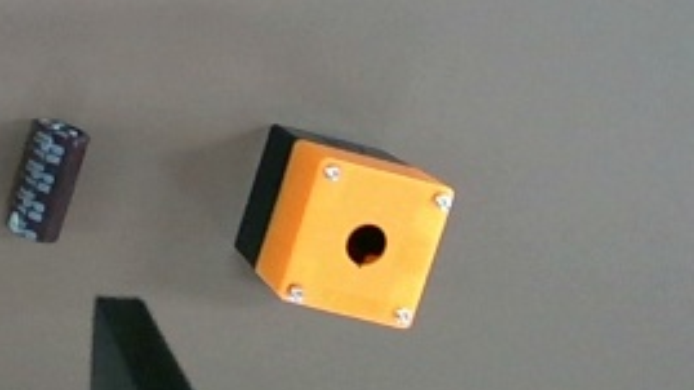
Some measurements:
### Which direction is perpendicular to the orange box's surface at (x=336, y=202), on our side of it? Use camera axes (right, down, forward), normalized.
[0.44, 0.30, -0.85]

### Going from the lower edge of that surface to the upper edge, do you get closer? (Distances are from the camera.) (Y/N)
Y

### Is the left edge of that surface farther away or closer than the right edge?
closer

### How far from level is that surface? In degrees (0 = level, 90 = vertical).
2°

